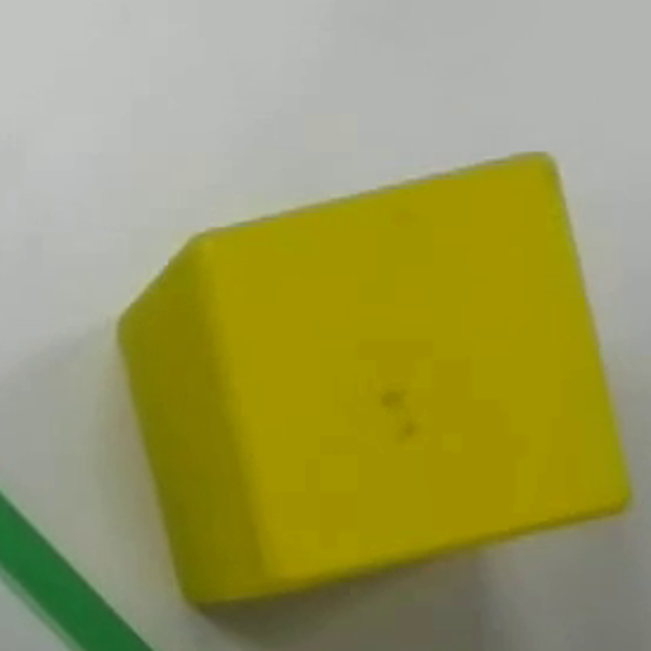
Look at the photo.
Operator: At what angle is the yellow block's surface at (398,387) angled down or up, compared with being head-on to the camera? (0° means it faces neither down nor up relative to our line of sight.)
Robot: 9° up
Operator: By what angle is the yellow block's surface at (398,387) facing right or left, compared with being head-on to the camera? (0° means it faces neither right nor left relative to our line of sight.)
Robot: 15° right
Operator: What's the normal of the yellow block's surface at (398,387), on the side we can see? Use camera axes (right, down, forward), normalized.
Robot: x=0.22, y=-0.19, z=-0.96
